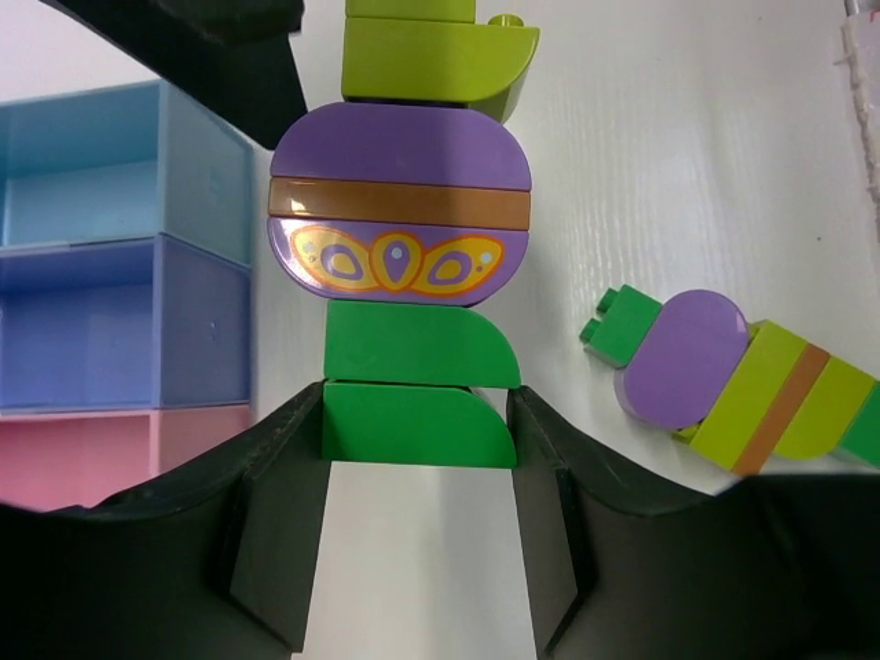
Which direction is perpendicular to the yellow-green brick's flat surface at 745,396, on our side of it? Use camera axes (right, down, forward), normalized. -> x=-0.18, y=-0.10, z=-0.98
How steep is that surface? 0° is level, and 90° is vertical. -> 1 deg
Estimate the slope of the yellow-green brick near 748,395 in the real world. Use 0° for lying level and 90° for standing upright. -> 0 deg
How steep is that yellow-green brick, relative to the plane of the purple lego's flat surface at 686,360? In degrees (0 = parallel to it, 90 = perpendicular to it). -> 0 deg
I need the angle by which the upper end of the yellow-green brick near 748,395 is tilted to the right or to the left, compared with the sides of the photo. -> To the right by 30 deg
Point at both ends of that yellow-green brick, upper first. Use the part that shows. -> 786,328 and 712,459
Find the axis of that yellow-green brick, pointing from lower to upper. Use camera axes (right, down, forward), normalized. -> x=0.50, y=-0.87, z=0.00
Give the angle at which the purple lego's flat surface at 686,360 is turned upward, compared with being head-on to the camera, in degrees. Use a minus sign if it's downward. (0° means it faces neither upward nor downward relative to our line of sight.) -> 3
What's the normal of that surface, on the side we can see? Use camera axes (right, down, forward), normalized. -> x=-0.19, y=-0.10, z=-0.98
